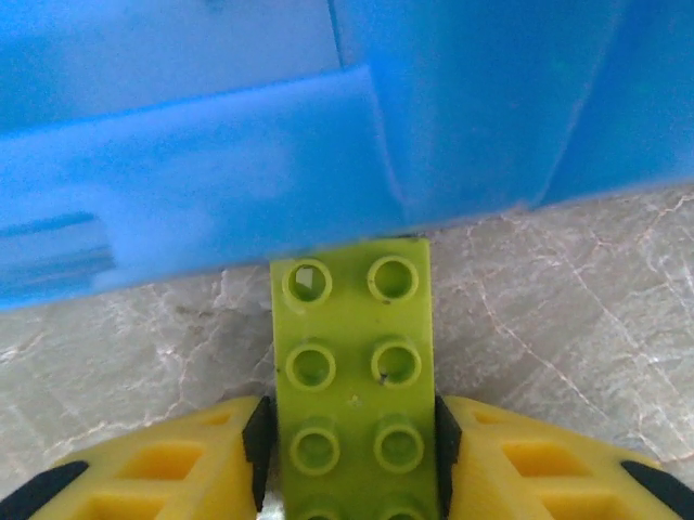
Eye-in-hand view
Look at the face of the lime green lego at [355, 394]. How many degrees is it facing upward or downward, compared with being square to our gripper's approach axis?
24° up

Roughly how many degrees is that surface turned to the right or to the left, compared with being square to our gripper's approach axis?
1° left

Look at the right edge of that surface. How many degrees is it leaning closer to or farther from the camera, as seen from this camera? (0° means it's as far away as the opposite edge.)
0°

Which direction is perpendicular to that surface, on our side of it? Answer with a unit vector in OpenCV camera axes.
(-0.02, 0.05, -1.00)

